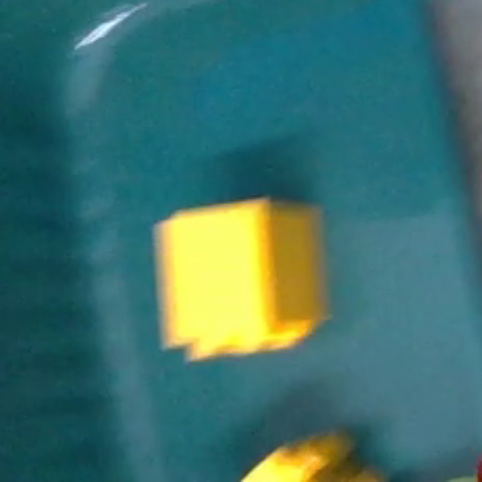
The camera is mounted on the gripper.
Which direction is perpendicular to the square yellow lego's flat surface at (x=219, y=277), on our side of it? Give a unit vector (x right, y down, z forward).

(-0.57, -0.04, -0.82)

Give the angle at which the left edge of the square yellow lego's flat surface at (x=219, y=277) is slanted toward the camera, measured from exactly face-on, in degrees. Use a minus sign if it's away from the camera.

-36

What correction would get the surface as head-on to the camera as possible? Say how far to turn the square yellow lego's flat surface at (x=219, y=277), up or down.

0 degrees

